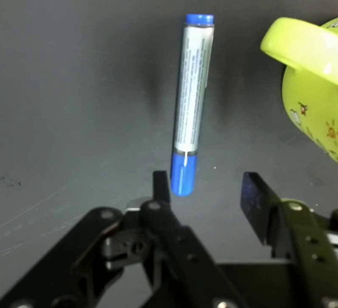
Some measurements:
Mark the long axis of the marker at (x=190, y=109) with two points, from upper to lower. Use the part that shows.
(x=200, y=14) and (x=181, y=196)
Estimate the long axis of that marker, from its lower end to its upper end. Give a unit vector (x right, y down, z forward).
(0.08, -0.91, -0.40)
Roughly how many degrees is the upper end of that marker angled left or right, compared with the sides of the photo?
Right by 6°.
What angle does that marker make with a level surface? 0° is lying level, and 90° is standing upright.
2°.
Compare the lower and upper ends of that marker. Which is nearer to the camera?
The upper end.
